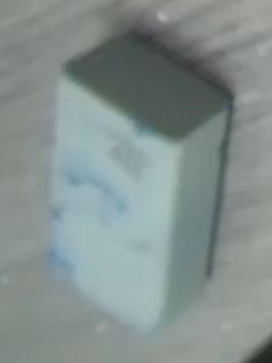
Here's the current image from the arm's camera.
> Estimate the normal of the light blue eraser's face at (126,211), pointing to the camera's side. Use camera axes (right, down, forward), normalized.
x=-0.73, y=0.56, z=-0.39
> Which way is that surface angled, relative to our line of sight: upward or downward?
down
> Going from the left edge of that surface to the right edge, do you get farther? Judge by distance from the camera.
no
